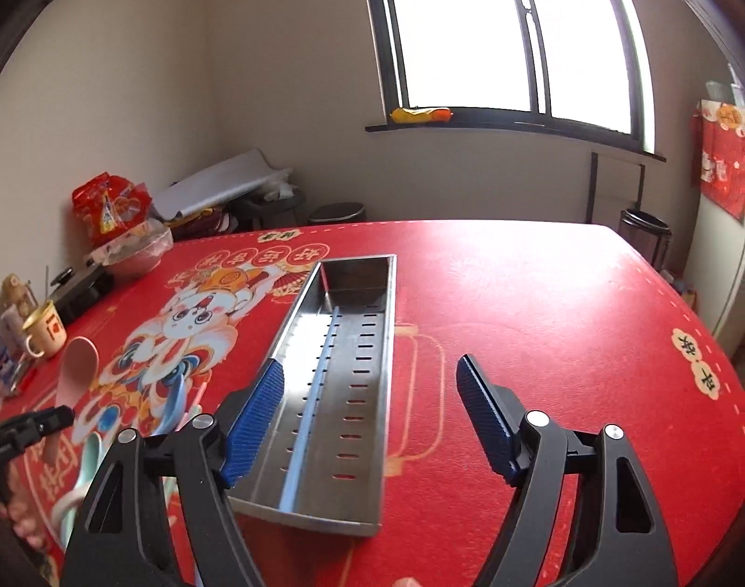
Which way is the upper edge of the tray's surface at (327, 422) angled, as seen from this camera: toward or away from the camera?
Away from the camera
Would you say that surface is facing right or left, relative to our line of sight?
Left
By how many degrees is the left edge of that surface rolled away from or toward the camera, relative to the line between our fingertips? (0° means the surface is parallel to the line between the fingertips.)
6° away from the camera
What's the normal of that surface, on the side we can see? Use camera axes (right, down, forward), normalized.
[-0.09, -0.84, -0.53]
